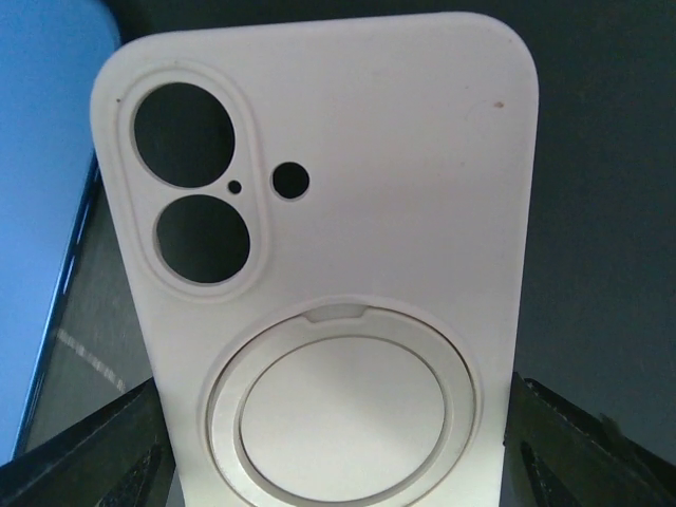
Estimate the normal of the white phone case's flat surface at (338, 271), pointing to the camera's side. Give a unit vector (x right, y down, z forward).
(0.08, 0.28, -0.96)
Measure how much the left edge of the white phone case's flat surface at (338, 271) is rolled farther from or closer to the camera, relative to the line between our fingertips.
closer by 5 degrees
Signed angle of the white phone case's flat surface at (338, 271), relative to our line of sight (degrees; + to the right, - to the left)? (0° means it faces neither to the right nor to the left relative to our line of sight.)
5
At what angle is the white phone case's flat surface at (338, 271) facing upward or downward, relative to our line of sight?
down by 19 degrees
